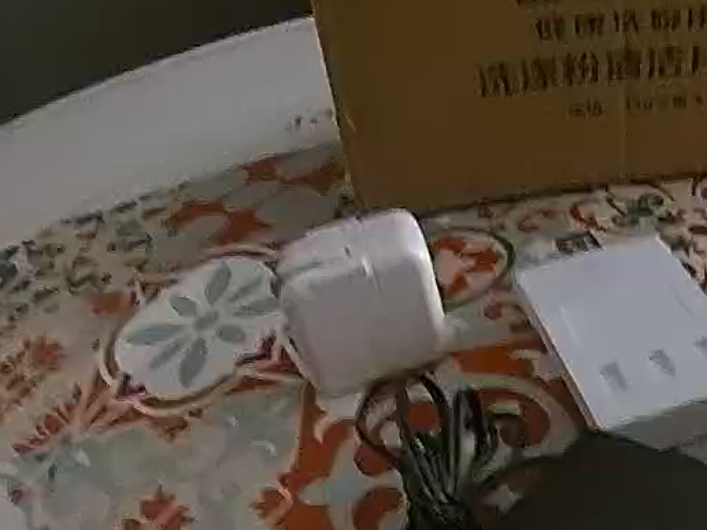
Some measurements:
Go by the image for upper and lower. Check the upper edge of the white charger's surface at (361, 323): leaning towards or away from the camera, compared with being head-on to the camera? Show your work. Normal (right, down, forward): x=0.15, y=0.50, z=-0.85
Result: Towards the camera
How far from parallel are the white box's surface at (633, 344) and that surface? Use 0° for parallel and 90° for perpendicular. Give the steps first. Normal (right, down, forward): x=-0.26, y=-0.80, z=-0.54
Other normal: x=0.15, y=0.50, z=-0.85
Result: 89°
